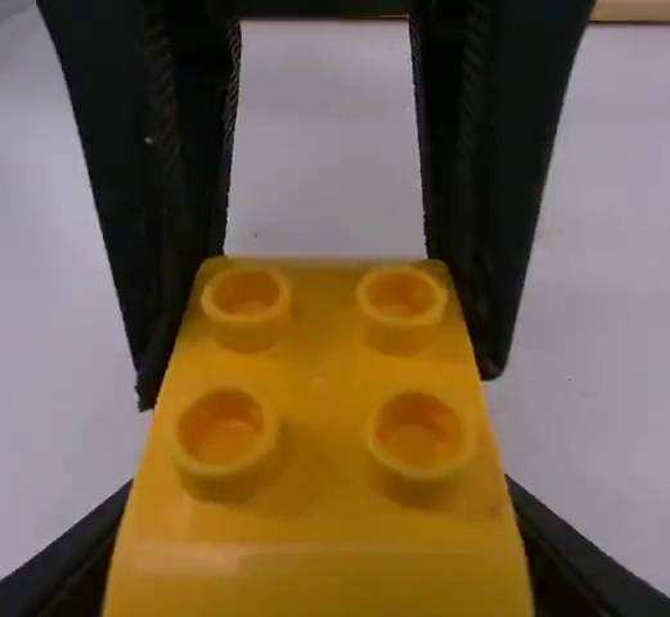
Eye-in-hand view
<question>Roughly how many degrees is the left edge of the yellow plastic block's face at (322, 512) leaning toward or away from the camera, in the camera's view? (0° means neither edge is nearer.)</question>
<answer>Toward the camera by 1°</answer>
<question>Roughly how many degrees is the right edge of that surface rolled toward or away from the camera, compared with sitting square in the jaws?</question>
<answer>Away from the camera by 1°</answer>
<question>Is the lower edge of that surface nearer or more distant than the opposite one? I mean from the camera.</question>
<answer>Nearer</answer>
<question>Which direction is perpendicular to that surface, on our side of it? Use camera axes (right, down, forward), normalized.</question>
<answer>x=0.03, y=-0.56, z=-0.83</answer>
